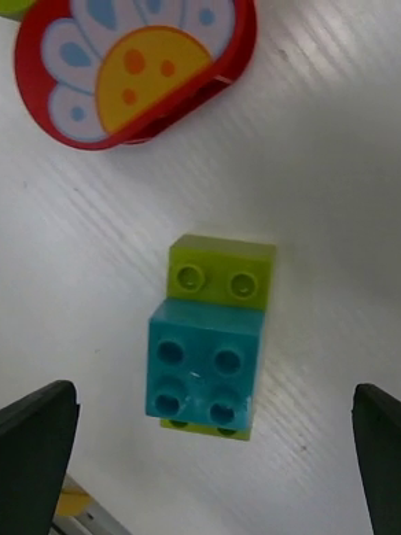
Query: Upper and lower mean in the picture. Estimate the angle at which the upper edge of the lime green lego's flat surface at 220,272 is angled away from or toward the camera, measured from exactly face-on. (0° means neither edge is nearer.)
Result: 6 degrees toward.
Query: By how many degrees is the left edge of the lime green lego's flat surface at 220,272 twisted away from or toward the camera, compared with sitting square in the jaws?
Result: 4 degrees away.
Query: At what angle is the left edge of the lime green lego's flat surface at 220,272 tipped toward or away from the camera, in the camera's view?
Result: 5 degrees away.
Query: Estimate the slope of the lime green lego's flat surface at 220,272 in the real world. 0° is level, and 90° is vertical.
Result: 11 degrees.
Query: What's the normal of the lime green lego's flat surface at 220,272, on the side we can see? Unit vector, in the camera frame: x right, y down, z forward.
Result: (-0.13, 0.09, -0.99)
